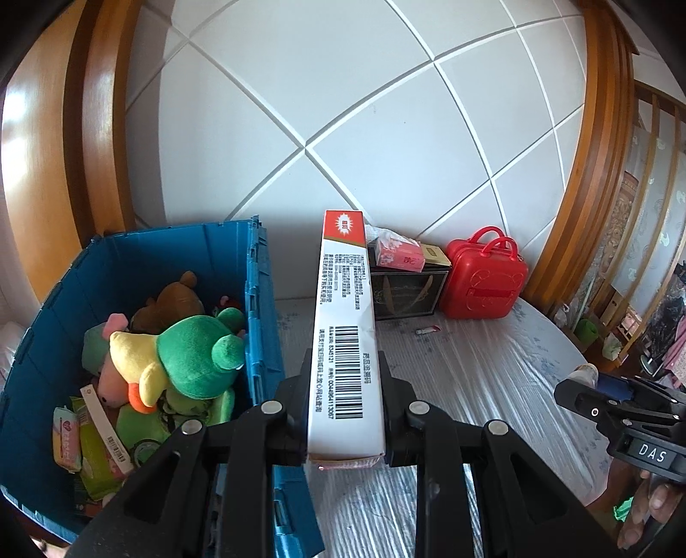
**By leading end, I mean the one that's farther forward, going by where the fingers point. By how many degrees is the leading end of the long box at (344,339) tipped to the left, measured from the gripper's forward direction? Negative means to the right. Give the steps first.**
Ends: upper (343,210); lower (345,468)
Axis, lower to upper (right, down, forward): [0.00, -0.69, 0.73]
Fingers: [-0.01, -0.22, 0.97]
Result: 0

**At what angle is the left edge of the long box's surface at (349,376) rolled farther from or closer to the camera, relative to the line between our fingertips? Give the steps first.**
Normal (right, down, forward): [-0.01, -0.73, -0.68]
Line between the fingertips: [1.00, 0.01, 0.02]
Result: farther from the camera by 2°

